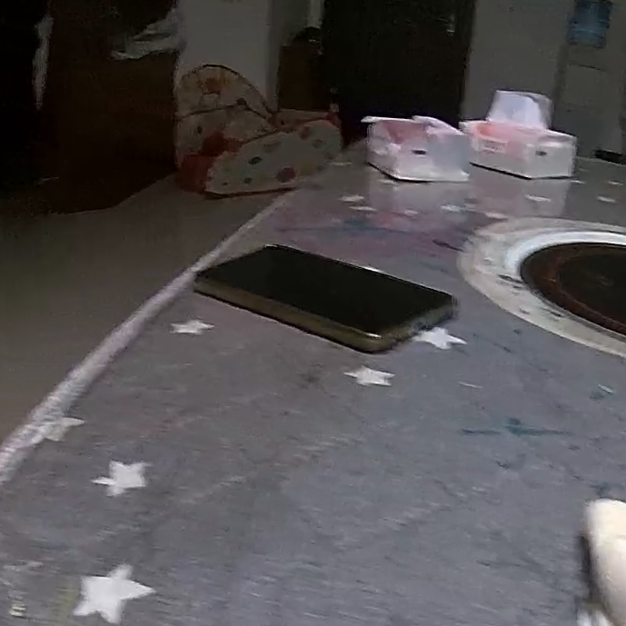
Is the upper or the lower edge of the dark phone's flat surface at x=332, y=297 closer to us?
Lower.
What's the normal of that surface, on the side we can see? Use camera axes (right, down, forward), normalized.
[-0.05, -0.91, -0.42]
